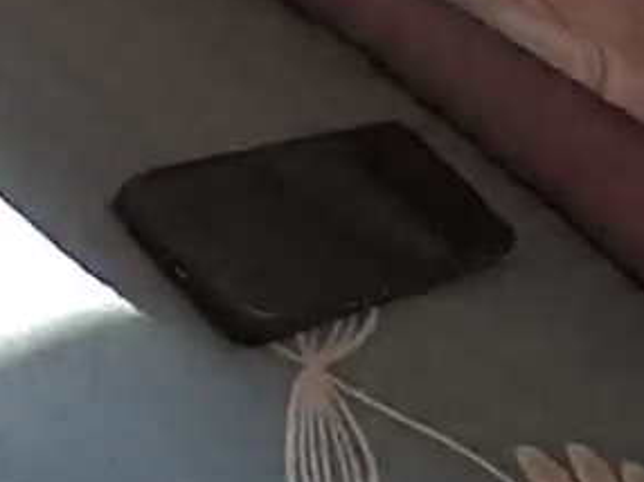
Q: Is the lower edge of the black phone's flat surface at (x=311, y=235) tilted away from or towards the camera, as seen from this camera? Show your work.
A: Normal (right, down, forward): (0.49, -0.71, -0.51)
Result: Towards.
